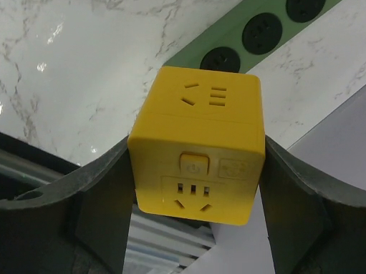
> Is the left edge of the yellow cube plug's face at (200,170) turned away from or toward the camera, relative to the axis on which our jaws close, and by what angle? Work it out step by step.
Normal (right, down, forward): x=-0.15, y=0.66, z=-0.74
Line between the fingertips: x=1.00, y=0.00, z=-0.06
Result: 6 degrees away from the camera
